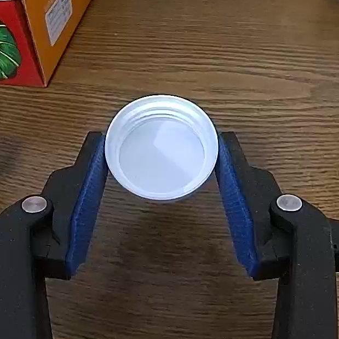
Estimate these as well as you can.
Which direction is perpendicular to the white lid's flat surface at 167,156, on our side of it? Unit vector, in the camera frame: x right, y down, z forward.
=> [-0.01, -0.39, -0.92]
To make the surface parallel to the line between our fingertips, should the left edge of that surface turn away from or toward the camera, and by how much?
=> Turn it 2 deg toward the camera
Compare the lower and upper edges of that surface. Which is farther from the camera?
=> Upper
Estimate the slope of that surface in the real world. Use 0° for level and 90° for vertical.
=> 8 deg
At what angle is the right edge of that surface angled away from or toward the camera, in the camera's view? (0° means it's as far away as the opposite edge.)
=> 1 deg toward
